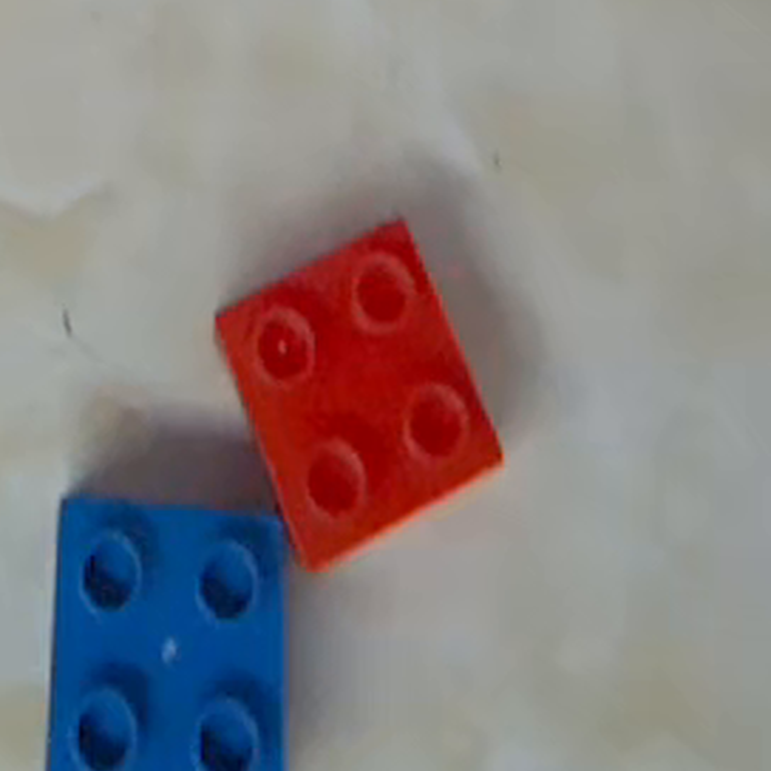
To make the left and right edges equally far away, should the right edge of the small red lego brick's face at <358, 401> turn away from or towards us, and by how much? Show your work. Normal (right, down, forward): [0.13, -0.12, -0.98]
Result: Turn it towards us by 7°
